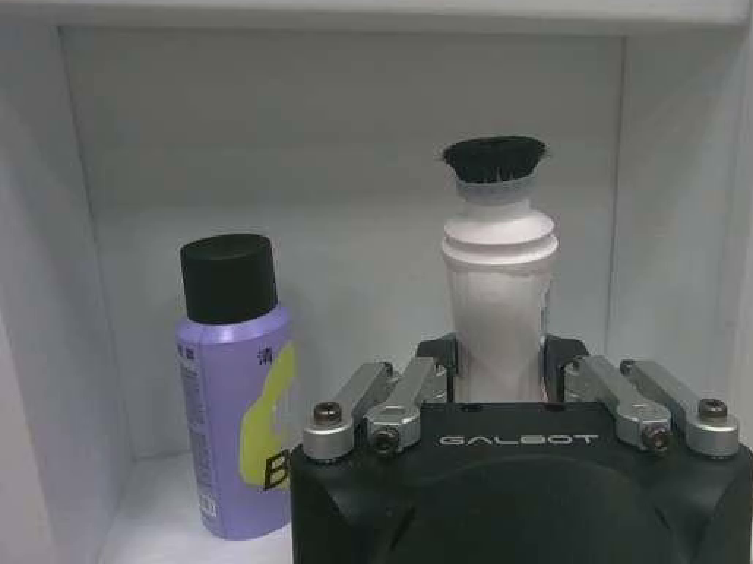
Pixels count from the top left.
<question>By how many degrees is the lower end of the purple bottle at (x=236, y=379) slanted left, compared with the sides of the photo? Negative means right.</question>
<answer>-5</answer>
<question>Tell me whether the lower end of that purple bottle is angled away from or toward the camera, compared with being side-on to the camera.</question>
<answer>away</answer>
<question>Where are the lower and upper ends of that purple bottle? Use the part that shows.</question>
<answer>(x=249, y=538) and (x=225, y=234)</answer>
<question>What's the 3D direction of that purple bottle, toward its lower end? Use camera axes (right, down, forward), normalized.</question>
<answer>(0.04, 0.96, 0.27)</answer>
